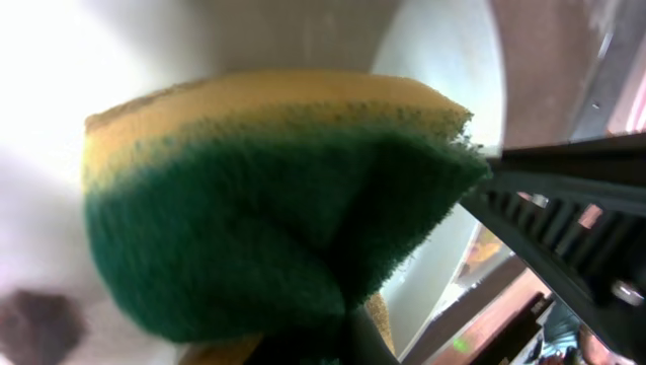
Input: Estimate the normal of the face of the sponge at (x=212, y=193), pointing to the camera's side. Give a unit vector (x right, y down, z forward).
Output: x=0.08, y=0.29, z=-0.95
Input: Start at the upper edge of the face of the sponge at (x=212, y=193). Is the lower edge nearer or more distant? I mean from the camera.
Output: More distant
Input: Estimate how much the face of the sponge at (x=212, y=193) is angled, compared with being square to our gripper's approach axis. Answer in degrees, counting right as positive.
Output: 5
